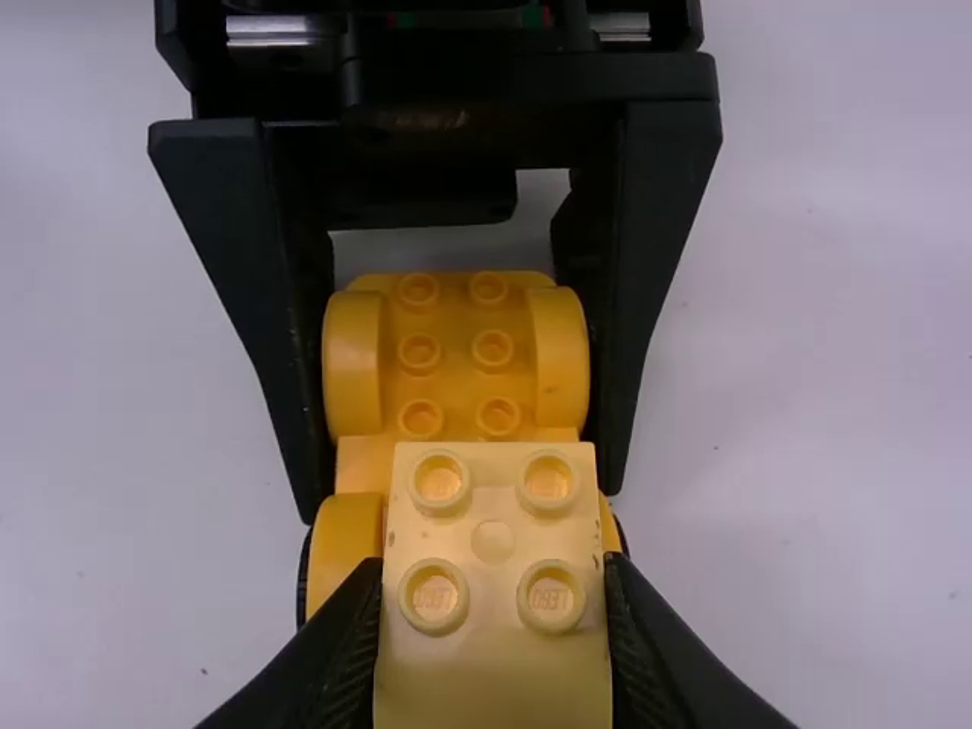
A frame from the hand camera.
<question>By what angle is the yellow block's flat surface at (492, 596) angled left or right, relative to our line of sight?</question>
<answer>2 degrees left</answer>
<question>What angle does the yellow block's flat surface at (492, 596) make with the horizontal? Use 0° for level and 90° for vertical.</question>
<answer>2 degrees</answer>
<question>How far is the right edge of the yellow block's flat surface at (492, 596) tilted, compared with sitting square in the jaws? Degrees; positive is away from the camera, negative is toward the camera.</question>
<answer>-1</answer>
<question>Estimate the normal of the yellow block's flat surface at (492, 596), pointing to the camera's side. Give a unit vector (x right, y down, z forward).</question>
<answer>[-0.04, -0.47, -0.88]</answer>
